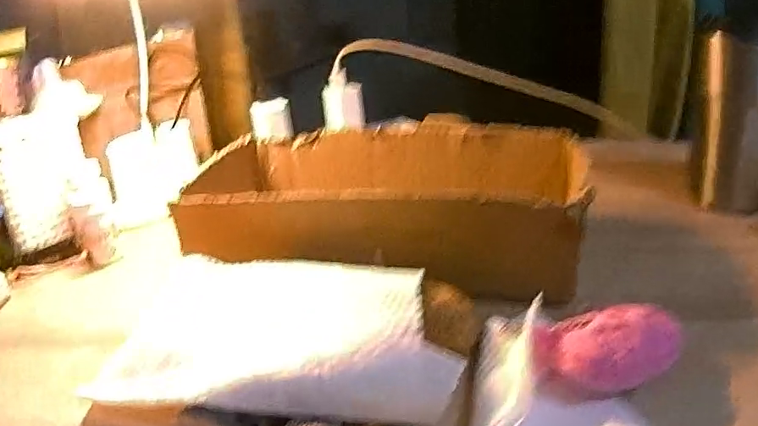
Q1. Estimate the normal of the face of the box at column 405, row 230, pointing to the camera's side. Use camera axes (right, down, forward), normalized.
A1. (-0.26, 0.53, -0.81)

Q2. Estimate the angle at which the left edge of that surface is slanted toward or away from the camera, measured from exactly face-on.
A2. 15° away from the camera

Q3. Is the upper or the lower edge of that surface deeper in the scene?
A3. The lower edge

